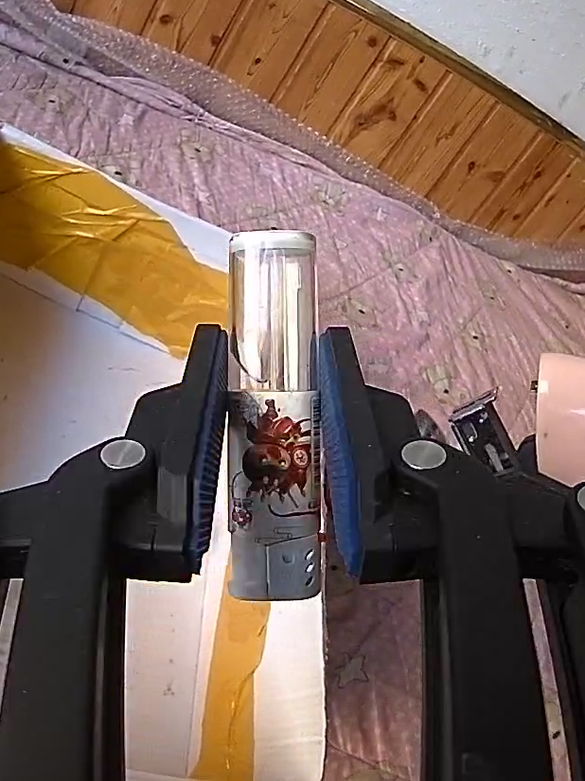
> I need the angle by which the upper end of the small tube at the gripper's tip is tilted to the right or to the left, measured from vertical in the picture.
0°
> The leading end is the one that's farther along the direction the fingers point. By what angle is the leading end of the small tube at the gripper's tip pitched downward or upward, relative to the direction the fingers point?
up by 56°
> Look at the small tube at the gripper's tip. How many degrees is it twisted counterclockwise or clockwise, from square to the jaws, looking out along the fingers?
CCW by 1°
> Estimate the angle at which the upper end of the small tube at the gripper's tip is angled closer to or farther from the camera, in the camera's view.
closer by 4°
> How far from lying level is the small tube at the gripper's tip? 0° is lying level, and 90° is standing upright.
33°
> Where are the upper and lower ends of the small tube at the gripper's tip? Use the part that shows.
(272, 231) and (274, 600)
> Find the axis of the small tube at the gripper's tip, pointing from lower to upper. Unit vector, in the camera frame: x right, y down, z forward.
[-0.01, -1.00, -0.01]
